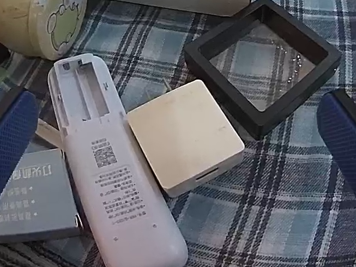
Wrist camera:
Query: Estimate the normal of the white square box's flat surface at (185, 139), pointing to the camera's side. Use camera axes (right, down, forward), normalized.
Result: (-0.14, -0.39, -0.91)
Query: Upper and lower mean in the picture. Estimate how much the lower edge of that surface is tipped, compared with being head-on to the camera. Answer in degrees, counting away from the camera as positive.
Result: -22
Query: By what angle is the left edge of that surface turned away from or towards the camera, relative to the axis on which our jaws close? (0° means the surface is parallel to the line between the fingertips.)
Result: away by 9 deg
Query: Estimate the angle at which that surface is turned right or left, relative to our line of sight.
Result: left by 7 deg
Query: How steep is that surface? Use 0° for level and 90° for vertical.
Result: 1 deg
